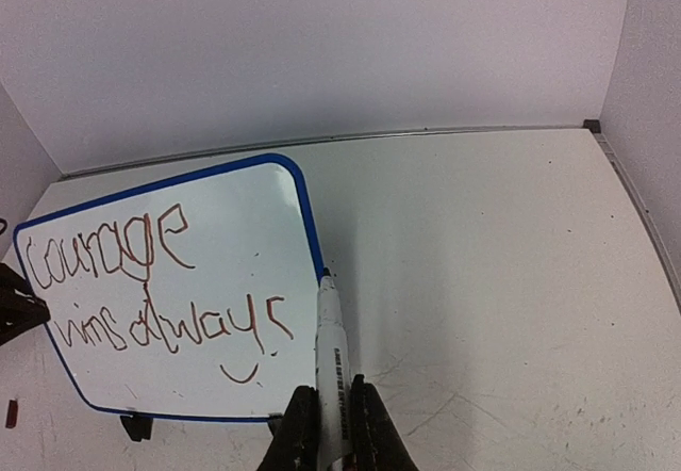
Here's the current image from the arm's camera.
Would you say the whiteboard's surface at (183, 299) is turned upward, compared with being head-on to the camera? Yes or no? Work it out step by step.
Normal (right, down, forward): [-0.04, 0.31, -0.95]
Result: No
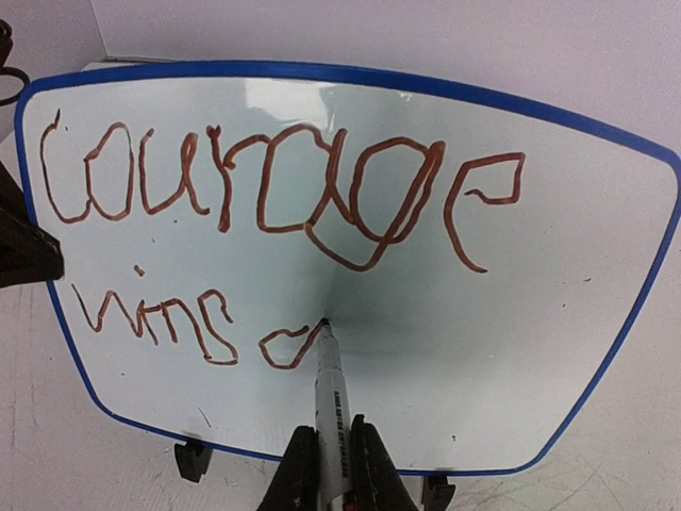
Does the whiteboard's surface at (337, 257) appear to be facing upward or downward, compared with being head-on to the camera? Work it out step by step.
Normal (right, down, forward): [-0.07, 0.45, -0.89]
Result: Down
